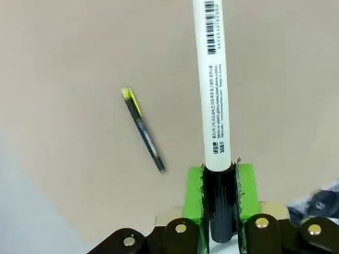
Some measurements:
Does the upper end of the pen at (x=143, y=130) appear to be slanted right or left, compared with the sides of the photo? left
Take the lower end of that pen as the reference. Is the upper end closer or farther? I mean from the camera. closer
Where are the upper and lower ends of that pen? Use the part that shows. (x=124, y=87) and (x=163, y=172)
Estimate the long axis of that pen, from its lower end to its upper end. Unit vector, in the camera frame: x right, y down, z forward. x=-0.37, y=-0.87, z=-0.33
